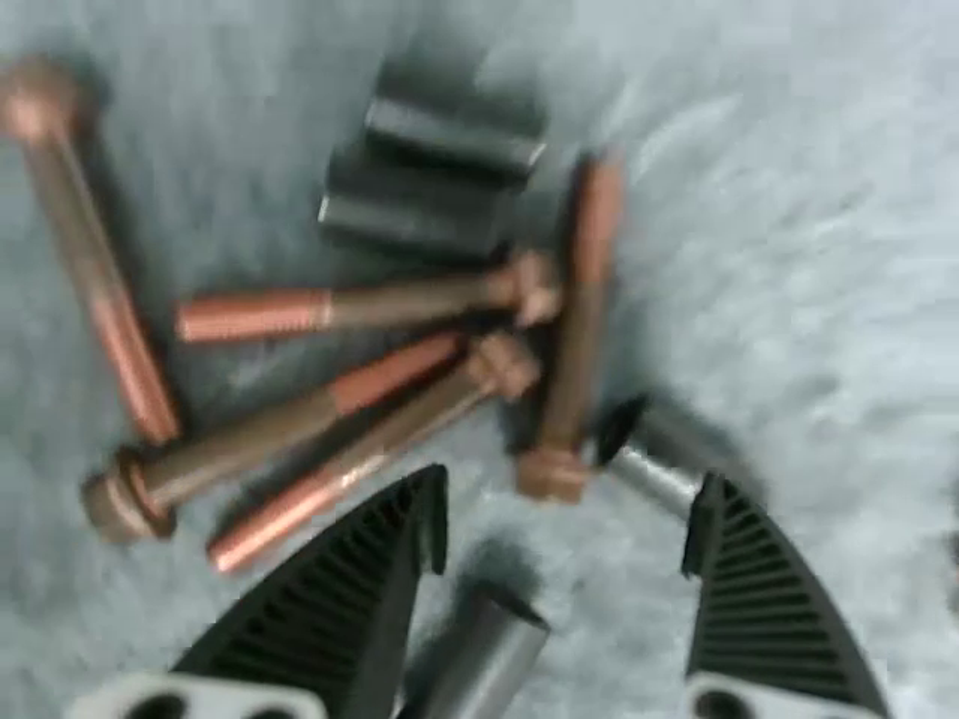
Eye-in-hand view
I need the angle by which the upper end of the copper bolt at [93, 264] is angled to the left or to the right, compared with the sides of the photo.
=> 21 degrees left
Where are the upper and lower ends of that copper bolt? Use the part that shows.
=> [17, 60] and [163, 442]
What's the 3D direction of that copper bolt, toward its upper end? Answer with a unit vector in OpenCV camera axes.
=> x=-0.35, y=-0.93, z=-0.01
